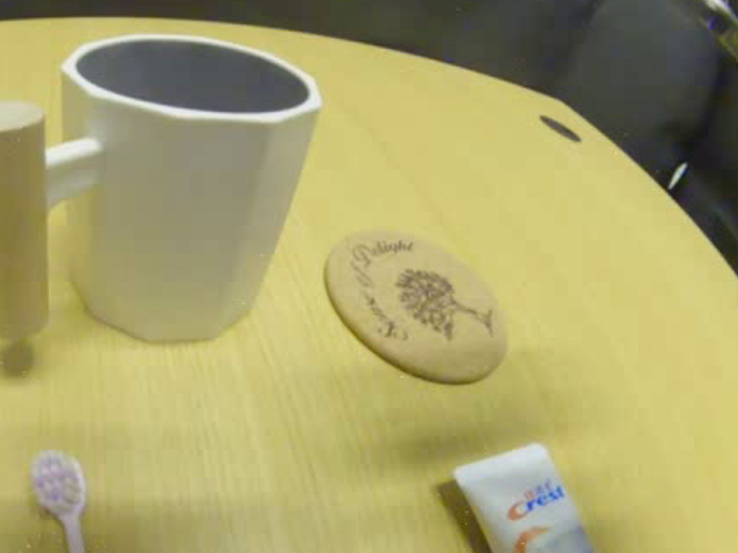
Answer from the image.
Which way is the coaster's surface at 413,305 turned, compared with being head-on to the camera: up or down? Up.
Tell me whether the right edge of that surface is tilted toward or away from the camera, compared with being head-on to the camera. Away.
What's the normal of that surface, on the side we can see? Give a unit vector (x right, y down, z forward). x=0.36, y=-0.66, z=-0.66
